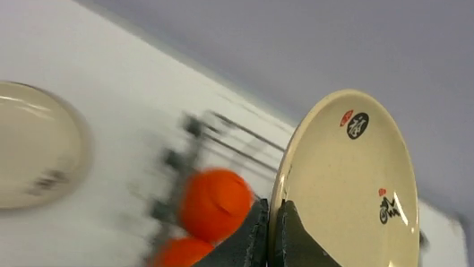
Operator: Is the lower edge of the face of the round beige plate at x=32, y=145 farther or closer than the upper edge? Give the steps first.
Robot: Normal (right, down, forward): (0.48, -0.43, -0.76)
Result: Closer
